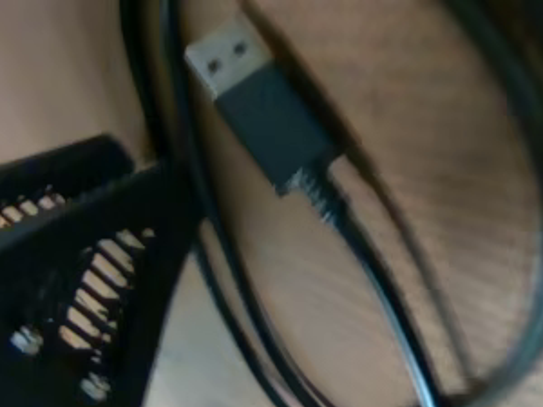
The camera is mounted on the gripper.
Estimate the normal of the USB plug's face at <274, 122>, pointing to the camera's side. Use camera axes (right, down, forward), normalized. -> x=-0.37, y=-0.02, z=-0.93
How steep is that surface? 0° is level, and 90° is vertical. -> 47 degrees
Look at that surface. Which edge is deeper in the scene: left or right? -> the left edge
